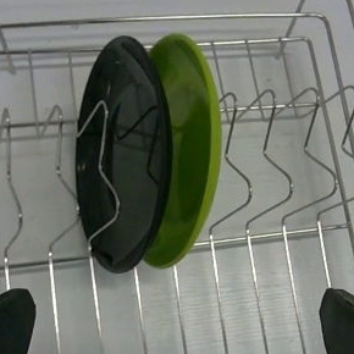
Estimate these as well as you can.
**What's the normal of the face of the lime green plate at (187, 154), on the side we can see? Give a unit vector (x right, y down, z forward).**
(-0.89, -0.08, -0.44)

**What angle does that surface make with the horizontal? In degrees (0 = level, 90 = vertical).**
70 deg.

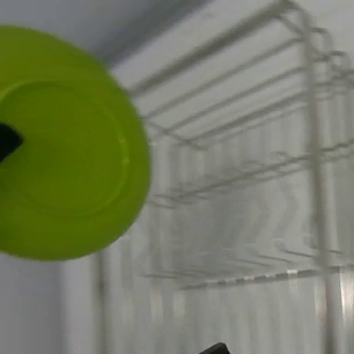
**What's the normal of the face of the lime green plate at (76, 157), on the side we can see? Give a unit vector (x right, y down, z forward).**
(0.50, -0.10, -0.86)

